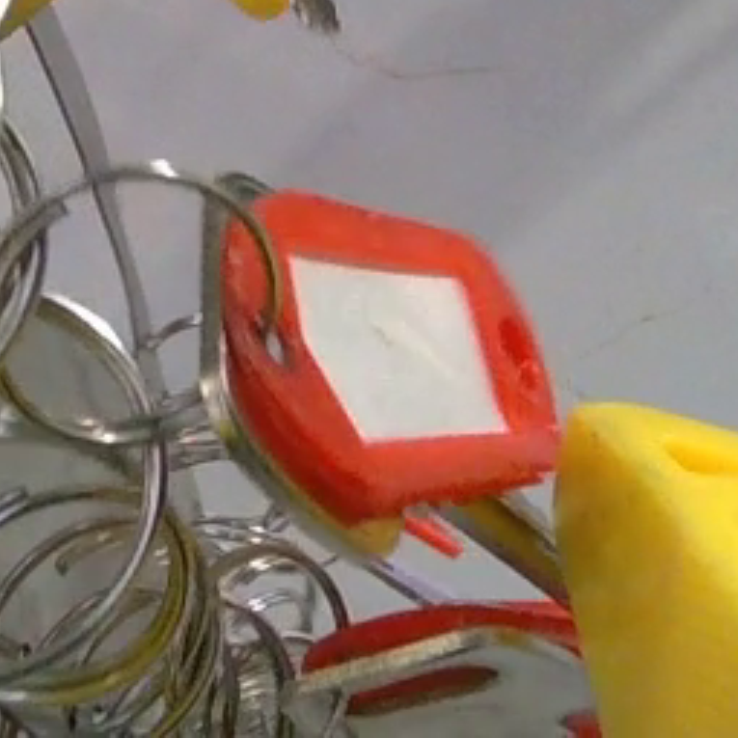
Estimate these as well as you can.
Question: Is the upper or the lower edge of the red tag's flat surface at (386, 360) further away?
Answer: The upper edge

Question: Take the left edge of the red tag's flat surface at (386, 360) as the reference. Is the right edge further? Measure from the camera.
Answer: Yep

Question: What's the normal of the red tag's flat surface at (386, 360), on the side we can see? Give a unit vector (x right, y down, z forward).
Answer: [0.66, -0.41, -0.63]

